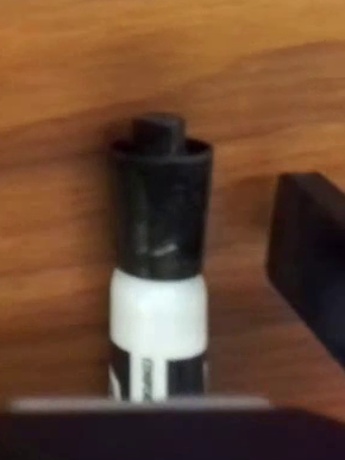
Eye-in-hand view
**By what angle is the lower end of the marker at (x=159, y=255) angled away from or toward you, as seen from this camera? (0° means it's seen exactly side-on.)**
Away from me by 20 deg.

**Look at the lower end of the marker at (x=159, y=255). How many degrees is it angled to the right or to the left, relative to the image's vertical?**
0 deg.

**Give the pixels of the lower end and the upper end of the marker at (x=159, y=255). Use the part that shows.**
(x=159, y=404) and (x=159, y=114)

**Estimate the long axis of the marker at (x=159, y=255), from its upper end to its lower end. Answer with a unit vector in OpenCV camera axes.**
x=-0.02, y=0.95, z=0.30

